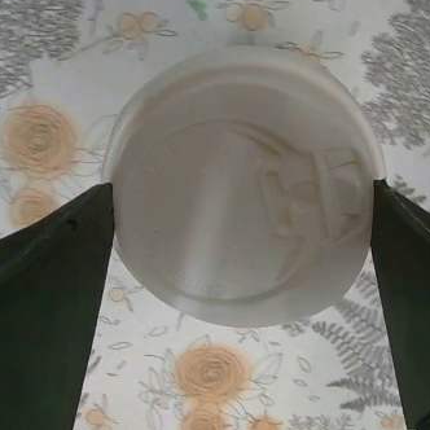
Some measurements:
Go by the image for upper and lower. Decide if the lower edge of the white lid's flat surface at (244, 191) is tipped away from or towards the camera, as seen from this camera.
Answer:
away
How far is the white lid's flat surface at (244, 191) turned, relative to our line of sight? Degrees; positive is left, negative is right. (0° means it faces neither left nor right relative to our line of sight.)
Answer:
1
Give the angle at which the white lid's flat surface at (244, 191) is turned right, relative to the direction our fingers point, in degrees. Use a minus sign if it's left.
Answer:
0
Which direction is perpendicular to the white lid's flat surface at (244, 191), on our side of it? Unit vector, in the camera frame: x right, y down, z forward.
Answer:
[-0.07, 0.36, -0.93]
